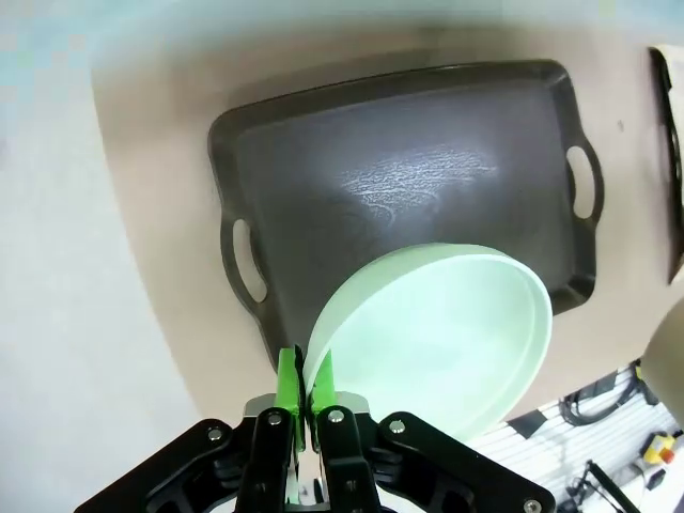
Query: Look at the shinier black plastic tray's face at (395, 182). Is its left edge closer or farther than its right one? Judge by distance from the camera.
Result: closer
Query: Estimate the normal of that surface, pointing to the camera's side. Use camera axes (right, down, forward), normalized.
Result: [0.09, 0.21, -0.97]
